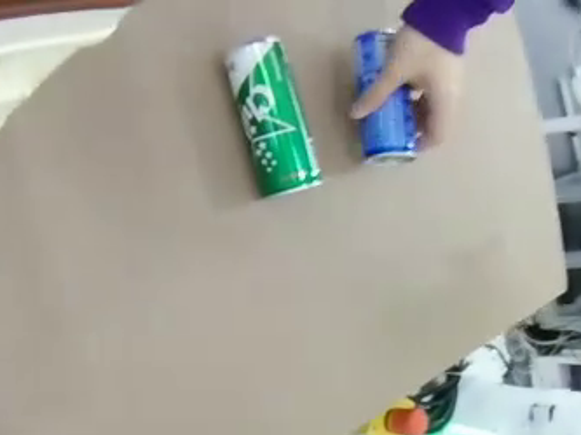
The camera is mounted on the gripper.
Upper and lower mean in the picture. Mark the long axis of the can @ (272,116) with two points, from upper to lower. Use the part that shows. (248,42) and (295,191)
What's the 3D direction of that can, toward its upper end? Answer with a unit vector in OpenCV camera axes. [-0.28, -0.96, -0.05]
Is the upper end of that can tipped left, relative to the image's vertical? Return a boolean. true
